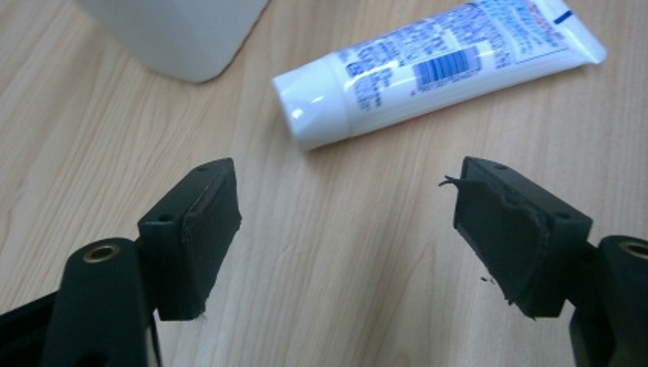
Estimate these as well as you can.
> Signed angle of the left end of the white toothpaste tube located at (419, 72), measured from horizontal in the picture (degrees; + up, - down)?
-18
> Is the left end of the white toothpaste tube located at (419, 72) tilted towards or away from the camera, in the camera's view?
Towards the camera.
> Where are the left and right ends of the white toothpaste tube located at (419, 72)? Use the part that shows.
(284, 115) and (602, 13)
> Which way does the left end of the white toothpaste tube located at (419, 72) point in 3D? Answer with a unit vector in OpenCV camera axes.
[-0.94, 0.32, -0.09]
